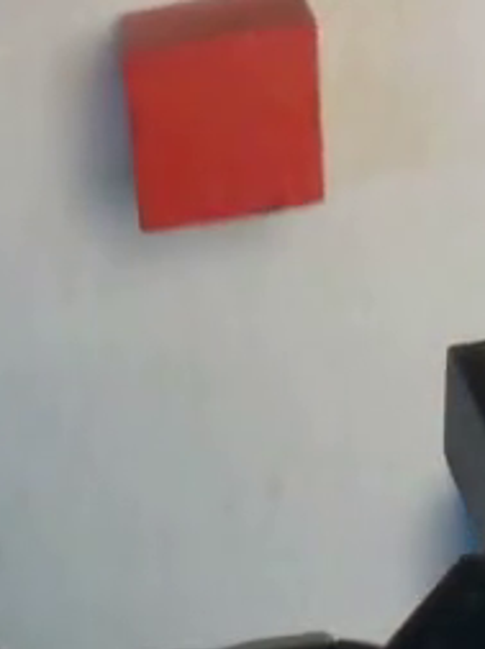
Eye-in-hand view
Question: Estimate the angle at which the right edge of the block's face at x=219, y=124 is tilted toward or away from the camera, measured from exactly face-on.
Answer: away by 4 degrees

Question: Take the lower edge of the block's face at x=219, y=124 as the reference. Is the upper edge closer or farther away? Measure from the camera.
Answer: closer

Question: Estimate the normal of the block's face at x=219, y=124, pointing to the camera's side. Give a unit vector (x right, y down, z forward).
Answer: (0.07, 0.37, -0.93)

